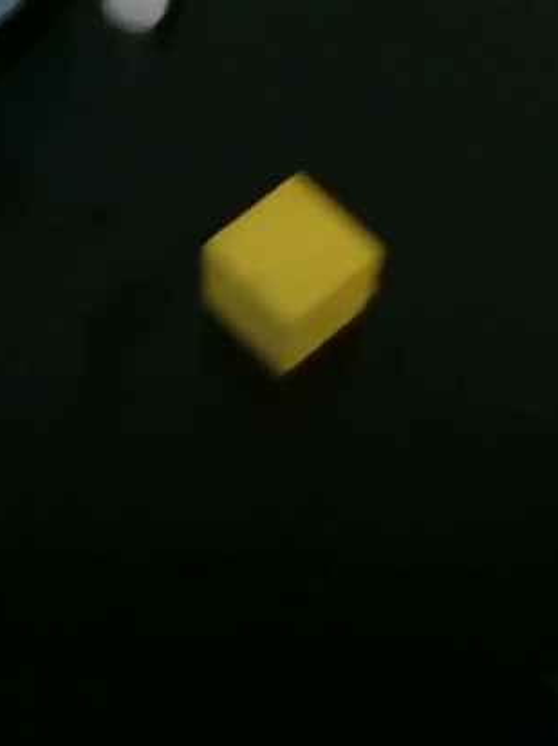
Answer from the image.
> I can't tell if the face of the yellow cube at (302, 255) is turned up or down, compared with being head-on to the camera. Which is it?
Up.
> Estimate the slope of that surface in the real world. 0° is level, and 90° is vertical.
2 deg.
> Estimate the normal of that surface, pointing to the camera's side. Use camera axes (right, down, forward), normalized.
(0.05, -0.44, -0.90)
